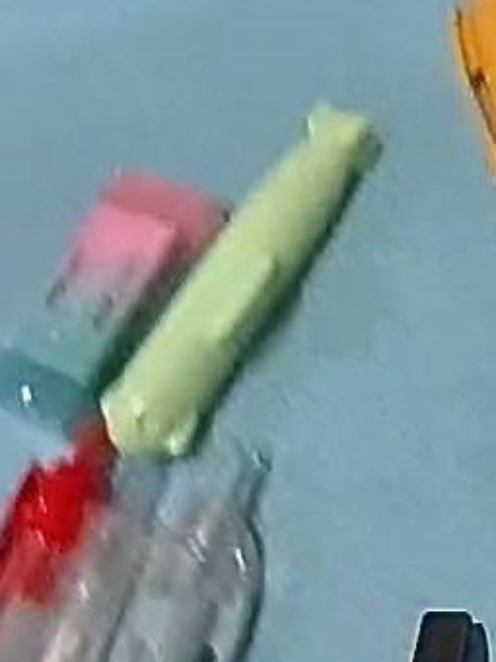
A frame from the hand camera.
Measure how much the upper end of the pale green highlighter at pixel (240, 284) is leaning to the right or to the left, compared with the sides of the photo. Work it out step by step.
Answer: Ends: upper (363, 113); lower (122, 458)
Result: 35° right.
